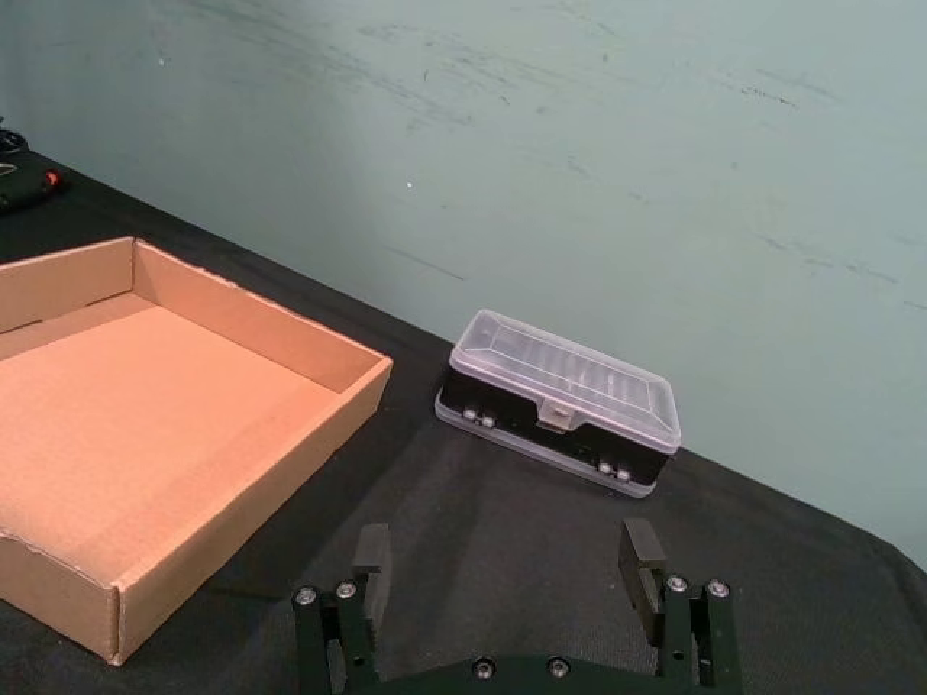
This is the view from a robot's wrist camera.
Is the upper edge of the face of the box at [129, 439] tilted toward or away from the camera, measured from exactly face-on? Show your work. Normal (right, down, forward): x=0.32, y=-0.83, z=-0.45
Result: Away from the camera
